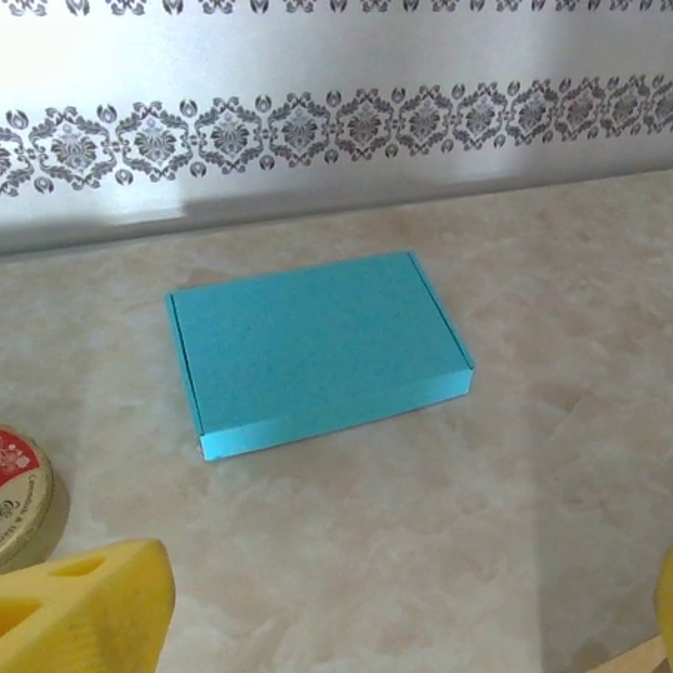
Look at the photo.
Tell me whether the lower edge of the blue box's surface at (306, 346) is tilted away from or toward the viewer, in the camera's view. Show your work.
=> Normal (right, down, forward): (0.06, -0.62, -0.78)
Result: toward
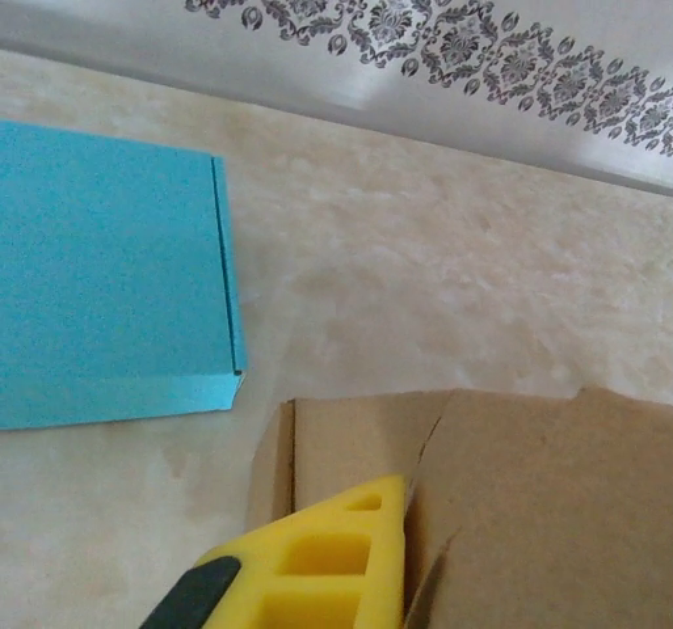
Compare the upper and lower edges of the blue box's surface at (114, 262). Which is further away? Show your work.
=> Normal (right, down, forward): (0.34, -0.52, -0.78)
Result: upper
